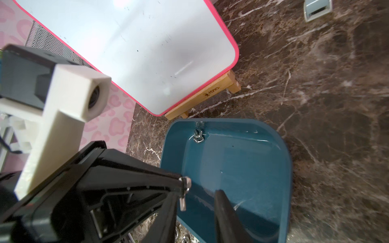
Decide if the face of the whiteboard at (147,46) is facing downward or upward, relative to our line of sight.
Down
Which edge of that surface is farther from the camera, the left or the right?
Left
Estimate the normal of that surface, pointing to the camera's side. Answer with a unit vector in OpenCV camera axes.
[-0.26, 0.74, -0.62]
